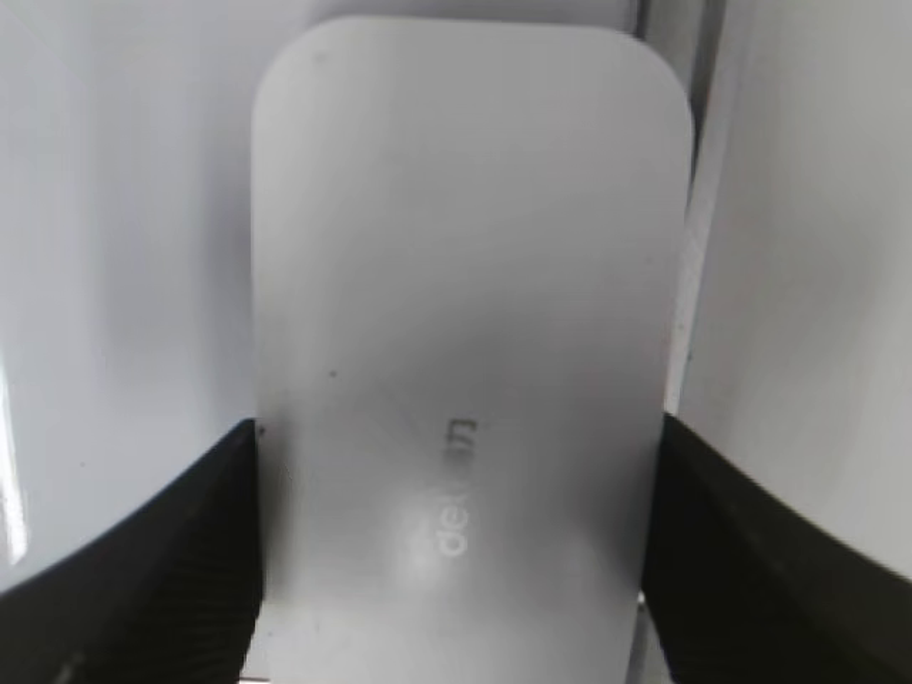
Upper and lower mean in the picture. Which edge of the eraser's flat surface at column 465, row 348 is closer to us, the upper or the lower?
upper
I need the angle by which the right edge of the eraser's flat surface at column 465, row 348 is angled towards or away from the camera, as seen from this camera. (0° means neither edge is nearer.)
2° away
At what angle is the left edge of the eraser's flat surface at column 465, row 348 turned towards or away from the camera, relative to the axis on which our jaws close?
0°
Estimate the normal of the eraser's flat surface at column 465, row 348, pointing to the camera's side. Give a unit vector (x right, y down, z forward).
(0.02, 0.21, -0.98)
